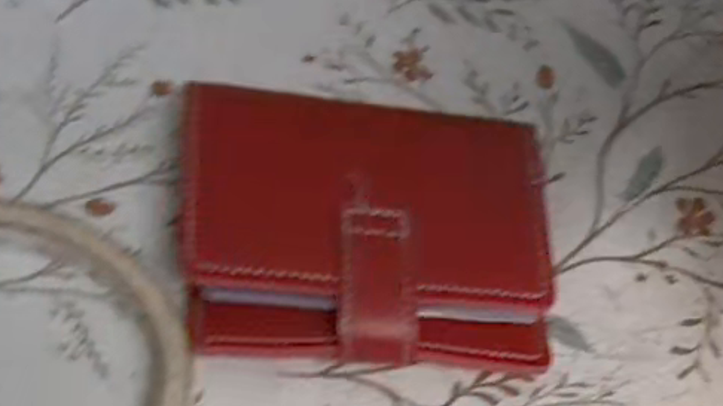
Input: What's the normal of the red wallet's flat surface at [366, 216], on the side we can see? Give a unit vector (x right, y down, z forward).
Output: [0.16, -0.60, -0.78]
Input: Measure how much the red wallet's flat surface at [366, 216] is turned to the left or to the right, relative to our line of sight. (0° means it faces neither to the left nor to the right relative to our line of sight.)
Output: To the right by 12 deg.
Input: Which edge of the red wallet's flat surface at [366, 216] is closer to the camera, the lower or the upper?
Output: The lower edge.
